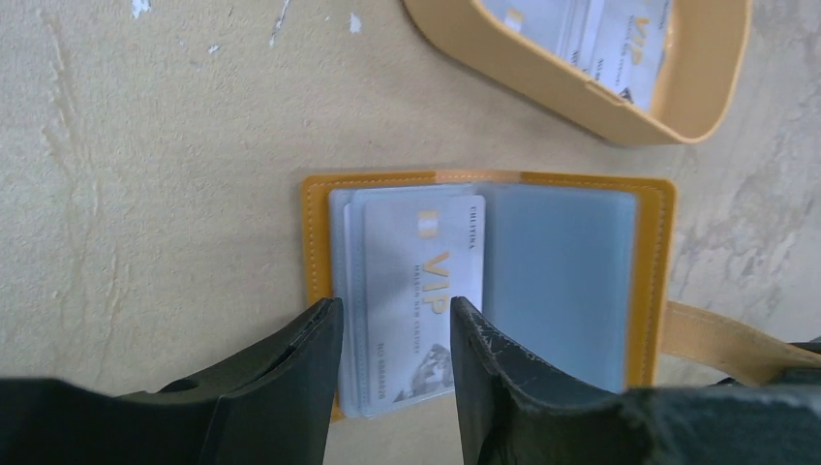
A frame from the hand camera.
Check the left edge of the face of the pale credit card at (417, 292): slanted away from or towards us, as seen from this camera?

Towards us

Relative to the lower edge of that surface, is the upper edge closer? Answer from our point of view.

Yes

